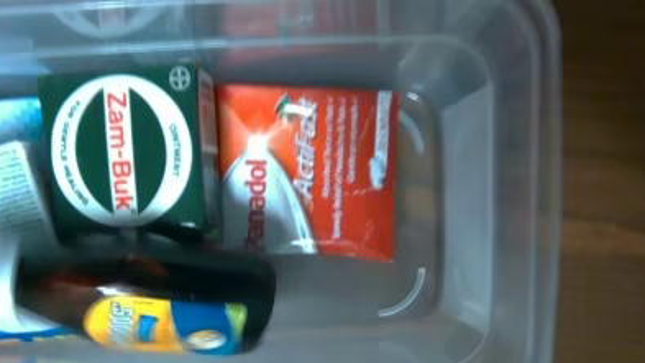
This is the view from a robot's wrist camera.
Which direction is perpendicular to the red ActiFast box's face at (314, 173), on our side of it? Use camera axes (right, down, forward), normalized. x=0.01, y=-0.11, z=-0.99
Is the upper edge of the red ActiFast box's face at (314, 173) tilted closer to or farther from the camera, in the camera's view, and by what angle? farther from the camera by 7°
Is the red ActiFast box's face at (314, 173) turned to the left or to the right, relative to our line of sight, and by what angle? 0°
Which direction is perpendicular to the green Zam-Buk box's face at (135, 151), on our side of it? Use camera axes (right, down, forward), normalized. x=0.00, y=-0.09, z=-1.00
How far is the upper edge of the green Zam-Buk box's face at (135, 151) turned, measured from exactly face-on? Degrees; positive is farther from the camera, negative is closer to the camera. 8
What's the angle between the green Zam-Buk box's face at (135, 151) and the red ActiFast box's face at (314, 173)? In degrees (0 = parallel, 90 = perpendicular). 1°
